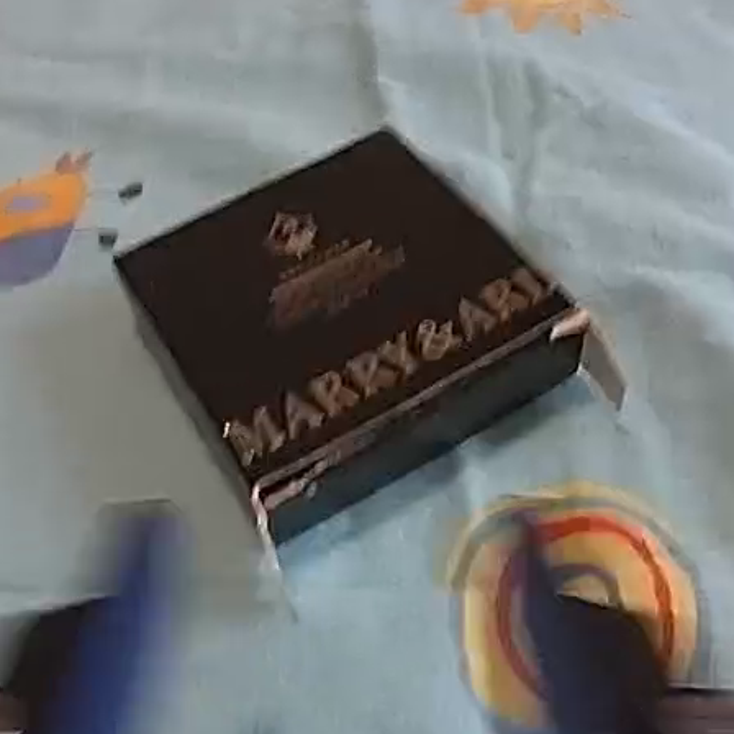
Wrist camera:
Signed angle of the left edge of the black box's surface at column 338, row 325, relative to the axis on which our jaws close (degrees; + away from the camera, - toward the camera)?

7

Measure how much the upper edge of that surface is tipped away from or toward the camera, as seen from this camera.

40 degrees away

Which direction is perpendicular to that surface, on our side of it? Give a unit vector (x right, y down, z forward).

(-0.08, -0.61, -0.79)

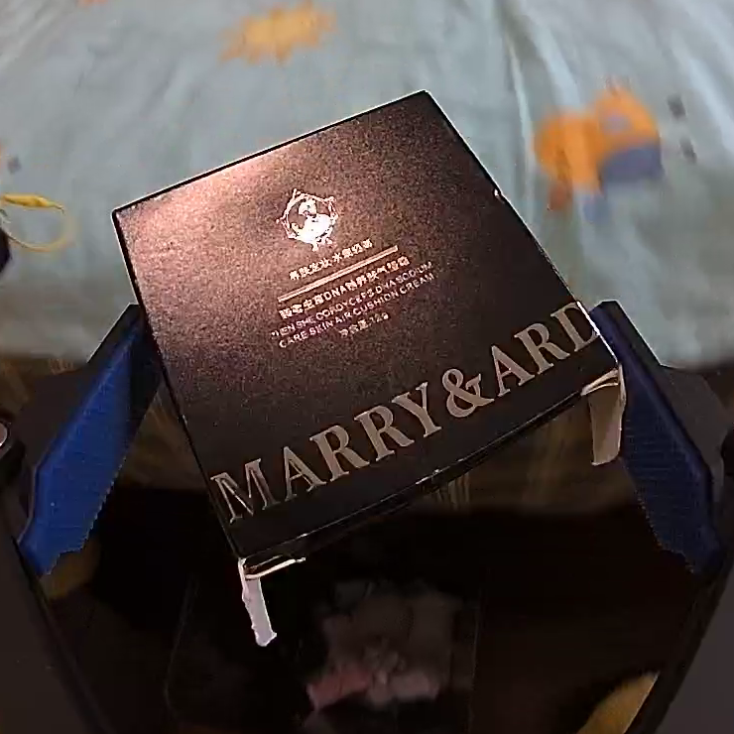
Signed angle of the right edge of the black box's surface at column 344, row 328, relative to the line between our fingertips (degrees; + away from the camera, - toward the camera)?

-2

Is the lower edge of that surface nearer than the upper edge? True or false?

True

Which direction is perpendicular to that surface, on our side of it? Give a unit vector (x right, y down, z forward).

(-0.03, -0.27, -0.96)

